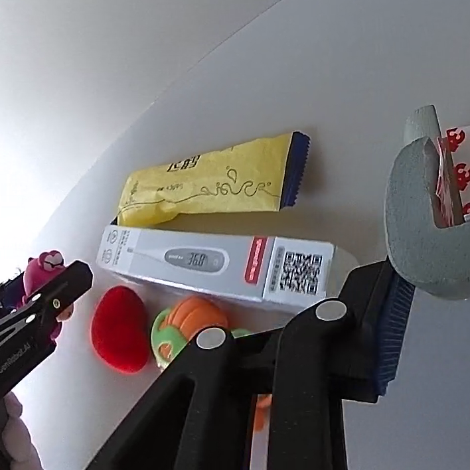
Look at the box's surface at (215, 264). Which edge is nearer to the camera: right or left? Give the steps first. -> Normal (right, down, forward): [-0.62, -0.39, -0.68]
Result: Right
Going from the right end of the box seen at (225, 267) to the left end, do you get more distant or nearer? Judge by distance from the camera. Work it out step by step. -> Ends: left (97, 242); right (357, 278)
Axis, right to left (right, down, forward): [-0.74, -0.03, 0.67]
Result: More distant
